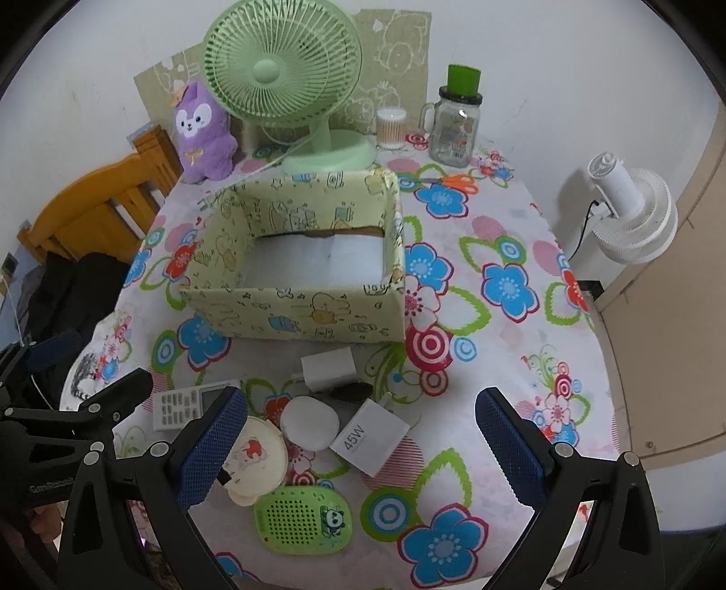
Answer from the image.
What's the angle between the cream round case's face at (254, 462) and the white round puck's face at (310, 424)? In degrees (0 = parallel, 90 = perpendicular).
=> 1°
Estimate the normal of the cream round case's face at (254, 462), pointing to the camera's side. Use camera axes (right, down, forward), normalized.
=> (-0.03, -0.53, -0.85)
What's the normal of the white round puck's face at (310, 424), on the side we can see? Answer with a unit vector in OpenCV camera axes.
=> (-0.04, -0.51, -0.86)
